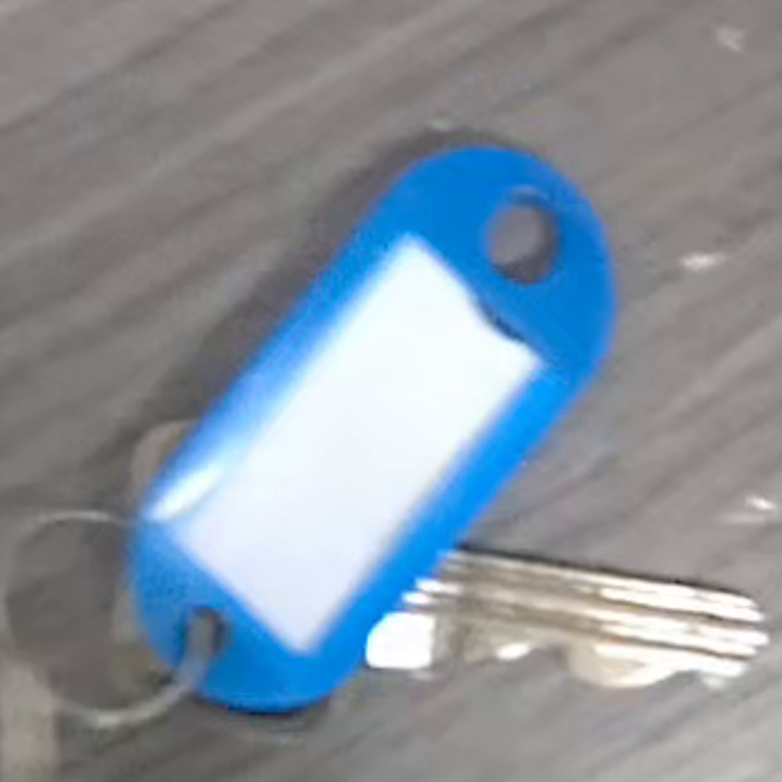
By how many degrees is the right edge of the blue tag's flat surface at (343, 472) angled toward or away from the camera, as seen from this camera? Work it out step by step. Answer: Normal (right, down, forward): [0.08, 0.02, -1.00]
Result: away by 3°
